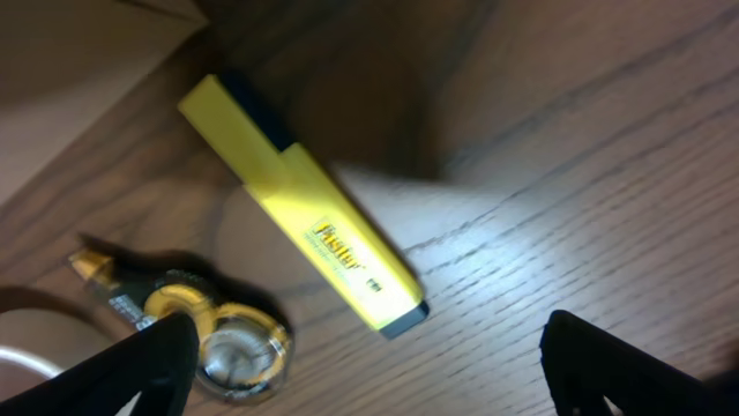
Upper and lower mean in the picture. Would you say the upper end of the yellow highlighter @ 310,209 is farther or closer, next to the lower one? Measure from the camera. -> closer
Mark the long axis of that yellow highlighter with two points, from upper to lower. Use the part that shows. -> 199,82 and 414,327
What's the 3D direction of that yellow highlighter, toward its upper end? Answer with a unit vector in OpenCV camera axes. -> x=-0.62, y=-0.75, z=-0.24
